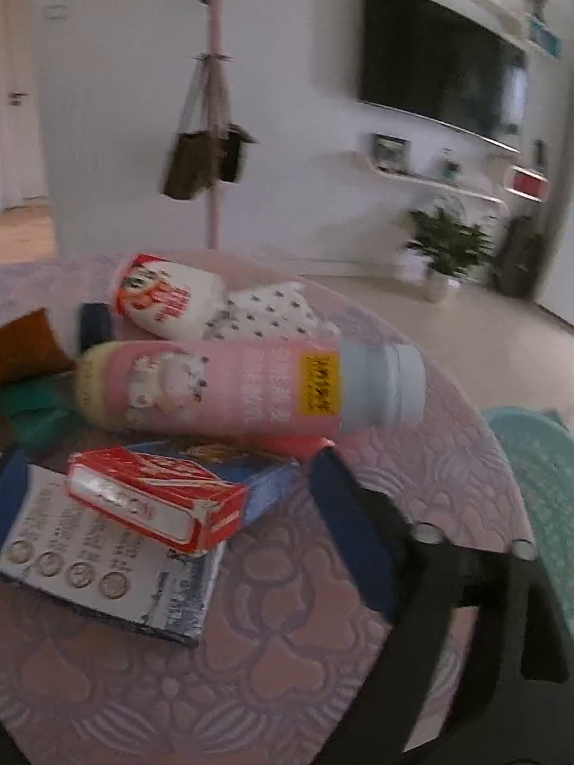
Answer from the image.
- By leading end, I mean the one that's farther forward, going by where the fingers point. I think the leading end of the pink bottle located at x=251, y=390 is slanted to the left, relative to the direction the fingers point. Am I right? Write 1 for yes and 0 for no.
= 1
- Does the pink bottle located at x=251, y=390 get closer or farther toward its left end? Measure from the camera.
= Farther
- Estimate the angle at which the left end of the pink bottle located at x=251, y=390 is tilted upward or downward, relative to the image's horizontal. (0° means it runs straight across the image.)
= 0 deg
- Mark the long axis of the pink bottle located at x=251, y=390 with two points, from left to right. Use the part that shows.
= x=76, y=388 and x=424, y=386
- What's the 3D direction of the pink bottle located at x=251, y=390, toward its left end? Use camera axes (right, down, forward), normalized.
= x=-1.00, y=0.01, z=0.09
